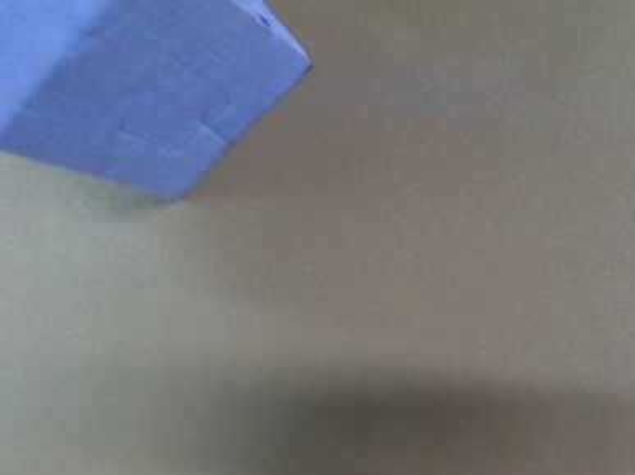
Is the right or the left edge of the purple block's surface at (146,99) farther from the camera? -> right
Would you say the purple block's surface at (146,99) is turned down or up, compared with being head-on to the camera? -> down
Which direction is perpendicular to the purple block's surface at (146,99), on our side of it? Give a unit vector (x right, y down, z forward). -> (0.56, 0.74, -0.36)
